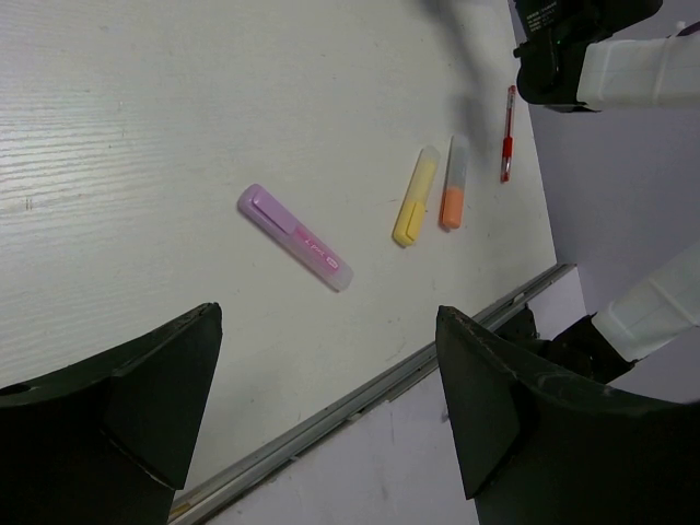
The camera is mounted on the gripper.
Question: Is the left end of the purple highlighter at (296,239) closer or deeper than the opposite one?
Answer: closer

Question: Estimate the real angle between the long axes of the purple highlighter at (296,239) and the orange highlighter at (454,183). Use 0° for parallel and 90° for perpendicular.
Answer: 77°

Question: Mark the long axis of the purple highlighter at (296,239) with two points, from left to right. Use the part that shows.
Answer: (242,193) and (349,283)

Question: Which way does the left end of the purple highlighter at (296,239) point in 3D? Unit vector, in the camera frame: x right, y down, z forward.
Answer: x=-0.63, y=-0.56, z=-0.54

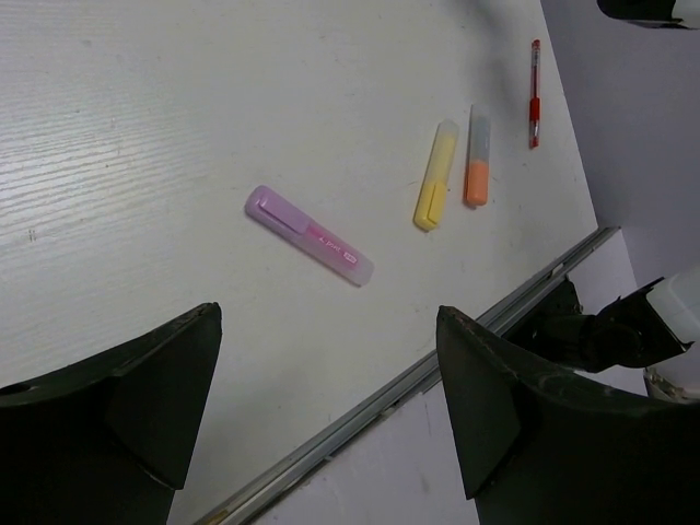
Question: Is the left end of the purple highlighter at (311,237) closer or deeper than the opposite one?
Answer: closer

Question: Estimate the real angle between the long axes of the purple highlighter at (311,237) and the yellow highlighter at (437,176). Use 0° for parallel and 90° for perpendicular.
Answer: 86°

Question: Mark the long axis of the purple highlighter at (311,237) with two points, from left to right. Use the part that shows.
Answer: (249,196) and (371,277)

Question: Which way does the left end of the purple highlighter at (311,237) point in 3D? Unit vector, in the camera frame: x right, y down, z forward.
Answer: x=-0.71, y=-0.48, z=-0.51

